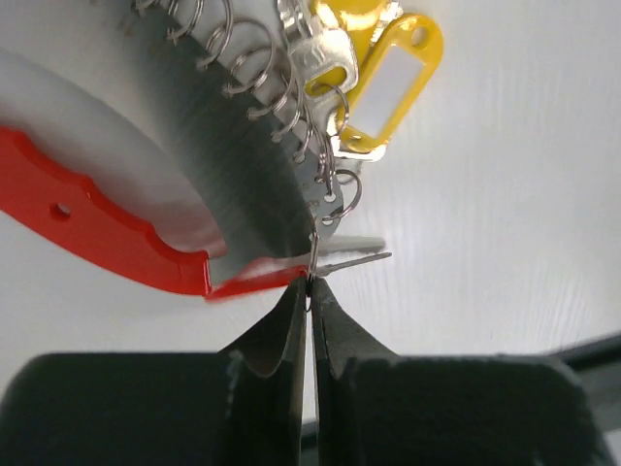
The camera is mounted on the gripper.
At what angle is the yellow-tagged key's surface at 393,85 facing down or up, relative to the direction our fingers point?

11 deg up.

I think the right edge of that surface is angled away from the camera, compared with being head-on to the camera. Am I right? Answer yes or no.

Yes.

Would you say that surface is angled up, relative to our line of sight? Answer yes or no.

No.

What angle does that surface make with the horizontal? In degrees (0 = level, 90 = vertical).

3 deg.

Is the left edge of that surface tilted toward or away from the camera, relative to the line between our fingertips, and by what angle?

12 deg toward.

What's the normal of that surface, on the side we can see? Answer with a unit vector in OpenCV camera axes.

(0.20, 0.62, -0.76)

